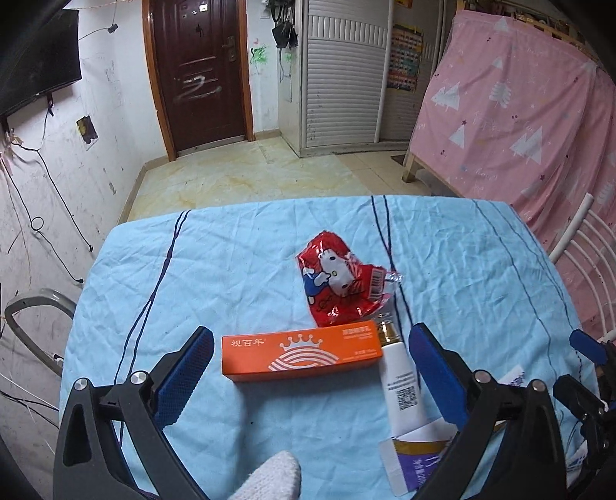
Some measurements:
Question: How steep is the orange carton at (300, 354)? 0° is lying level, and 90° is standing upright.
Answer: 1 degree

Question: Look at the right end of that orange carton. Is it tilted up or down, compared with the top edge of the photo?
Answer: up

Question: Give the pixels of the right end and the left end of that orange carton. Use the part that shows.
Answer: (379, 339) and (221, 362)

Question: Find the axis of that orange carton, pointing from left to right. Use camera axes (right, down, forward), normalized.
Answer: x=0.99, y=-0.11, z=0.13

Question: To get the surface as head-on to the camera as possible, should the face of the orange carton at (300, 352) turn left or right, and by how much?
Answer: 0 degrees

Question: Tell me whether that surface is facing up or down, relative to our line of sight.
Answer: up

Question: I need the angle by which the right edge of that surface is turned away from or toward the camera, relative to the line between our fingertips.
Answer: 1 degree away from the camera

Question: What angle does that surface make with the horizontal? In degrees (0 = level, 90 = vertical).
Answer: 2 degrees

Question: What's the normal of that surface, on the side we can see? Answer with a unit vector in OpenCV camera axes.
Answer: x=0.03, y=-0.64, z=-0.76

